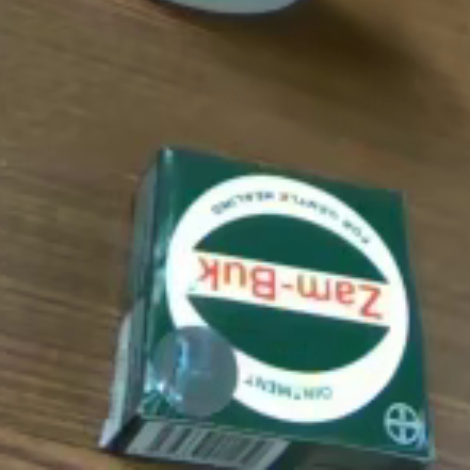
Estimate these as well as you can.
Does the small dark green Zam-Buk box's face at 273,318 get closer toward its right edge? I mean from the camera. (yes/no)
no
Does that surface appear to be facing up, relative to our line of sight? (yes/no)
yes
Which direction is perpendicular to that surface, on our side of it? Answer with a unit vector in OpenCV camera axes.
(0.29, -0.43, -0.86)
